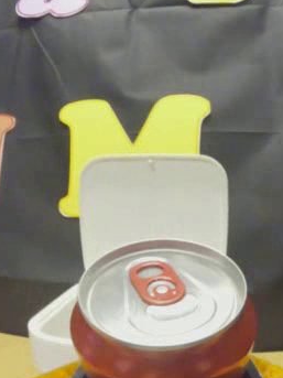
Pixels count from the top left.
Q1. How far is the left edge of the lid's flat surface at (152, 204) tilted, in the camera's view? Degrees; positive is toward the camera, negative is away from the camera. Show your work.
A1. Normal (right, down, forward): (-0.20, 0.13, -0.97)
Result: -10

